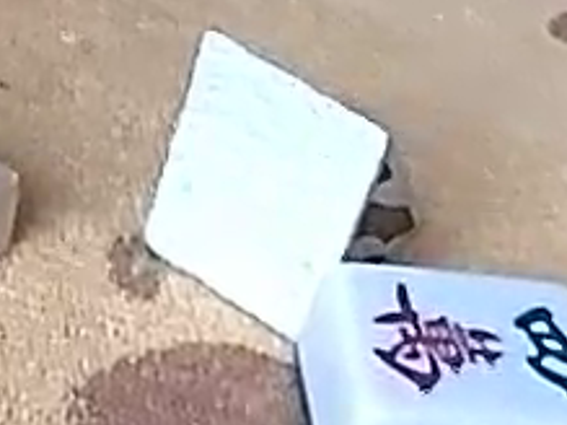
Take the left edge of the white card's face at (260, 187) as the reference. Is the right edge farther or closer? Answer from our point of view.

Closer.

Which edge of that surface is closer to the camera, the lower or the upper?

Upper.

